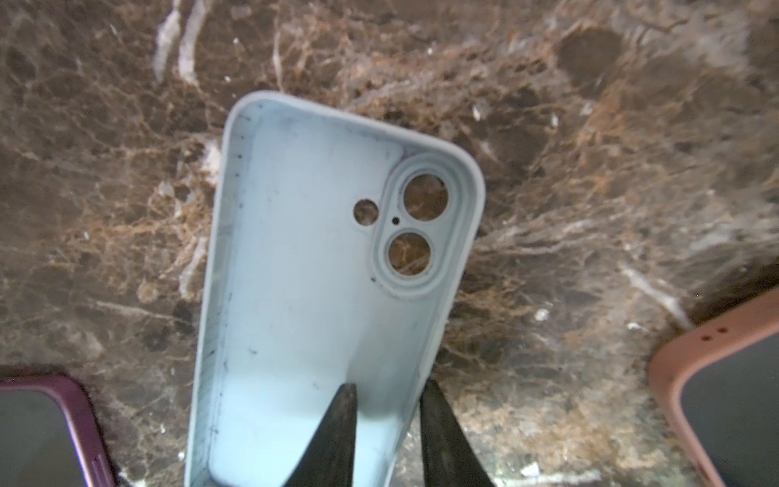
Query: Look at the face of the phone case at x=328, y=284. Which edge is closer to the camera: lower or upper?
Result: The upper edge.
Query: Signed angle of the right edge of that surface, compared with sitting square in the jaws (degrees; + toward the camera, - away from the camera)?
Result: 4
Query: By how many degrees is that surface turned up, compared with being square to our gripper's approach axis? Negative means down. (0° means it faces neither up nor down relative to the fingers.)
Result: 14
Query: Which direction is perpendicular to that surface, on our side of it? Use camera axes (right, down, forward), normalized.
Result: (-0.07, 0.23, -0.97)
